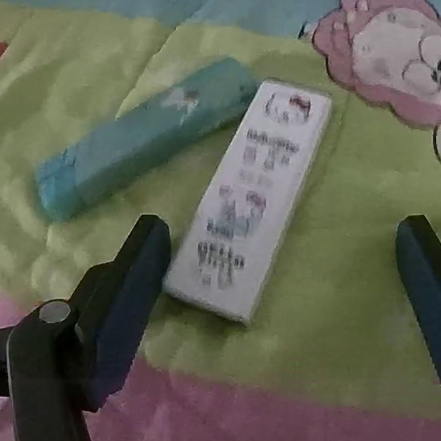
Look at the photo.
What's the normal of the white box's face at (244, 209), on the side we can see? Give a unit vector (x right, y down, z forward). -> [-0.18, -0.34, -0.92]
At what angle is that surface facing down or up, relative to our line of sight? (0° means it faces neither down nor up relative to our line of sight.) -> Up by 21°
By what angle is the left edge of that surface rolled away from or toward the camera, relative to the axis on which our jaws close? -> Away by 3°
